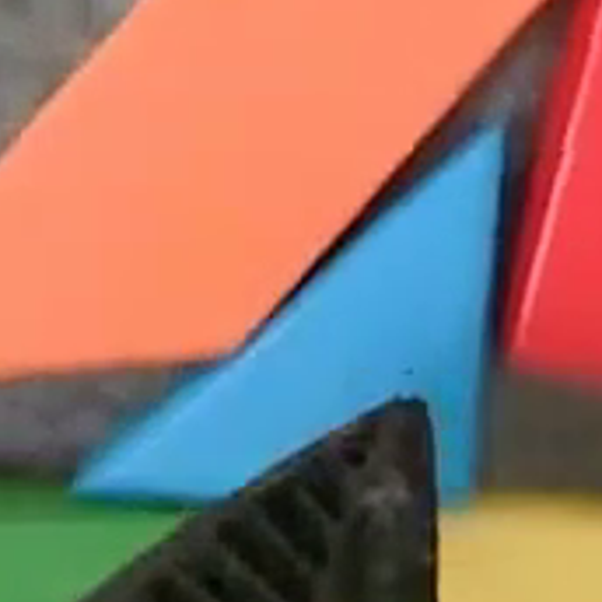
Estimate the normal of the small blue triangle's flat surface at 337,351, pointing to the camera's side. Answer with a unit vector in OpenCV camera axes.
[0.10, 0.26, -0.96]

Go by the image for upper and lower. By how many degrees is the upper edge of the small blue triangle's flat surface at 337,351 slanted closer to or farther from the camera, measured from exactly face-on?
Closer by 17 degrees.

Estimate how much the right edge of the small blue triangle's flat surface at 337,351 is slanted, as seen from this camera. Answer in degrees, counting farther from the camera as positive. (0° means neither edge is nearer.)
7

